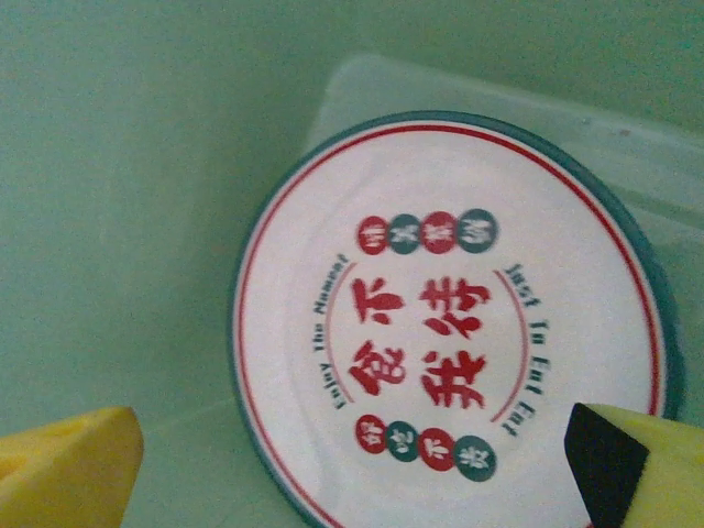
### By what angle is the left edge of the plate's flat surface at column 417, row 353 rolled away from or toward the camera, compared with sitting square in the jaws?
31° away from the camera

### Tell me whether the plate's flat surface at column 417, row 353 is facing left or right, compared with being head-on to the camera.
Left

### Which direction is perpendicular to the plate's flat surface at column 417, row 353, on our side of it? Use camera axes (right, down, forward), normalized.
[-0.52, -0.02, -0.85]

